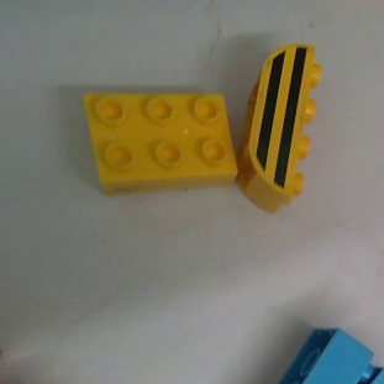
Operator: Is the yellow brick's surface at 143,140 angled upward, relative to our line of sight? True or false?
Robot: True.
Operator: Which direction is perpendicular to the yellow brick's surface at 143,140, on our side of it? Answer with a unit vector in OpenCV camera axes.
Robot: [0.07, -0.22, -0.97]
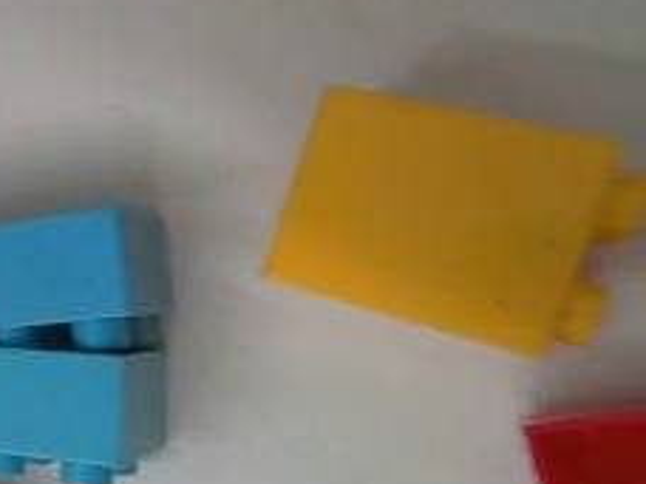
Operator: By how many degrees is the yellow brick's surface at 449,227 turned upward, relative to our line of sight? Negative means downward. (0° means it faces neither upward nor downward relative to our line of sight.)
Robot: 4
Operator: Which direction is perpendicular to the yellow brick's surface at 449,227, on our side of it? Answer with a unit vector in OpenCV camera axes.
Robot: [-0.11, -0.06, -0.99]
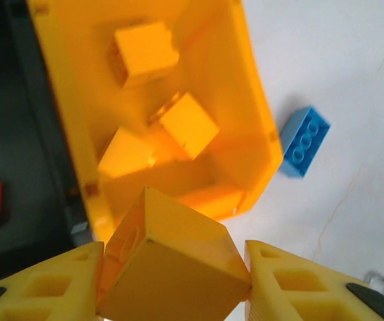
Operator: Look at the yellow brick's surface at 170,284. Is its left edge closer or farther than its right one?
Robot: Closer.
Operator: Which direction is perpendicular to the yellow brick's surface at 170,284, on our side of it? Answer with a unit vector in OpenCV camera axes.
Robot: [0.17, 0.38, -0.91]
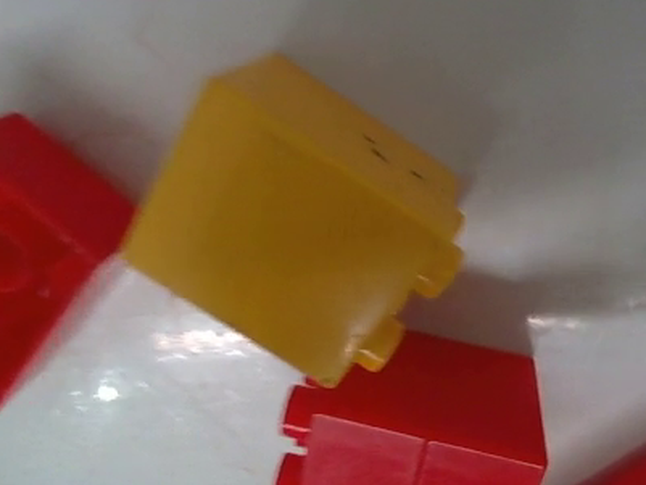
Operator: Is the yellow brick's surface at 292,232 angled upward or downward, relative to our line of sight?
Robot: Downward.
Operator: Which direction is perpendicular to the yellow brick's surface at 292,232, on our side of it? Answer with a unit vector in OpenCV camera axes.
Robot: [-0.21, 0.36, -0.91]
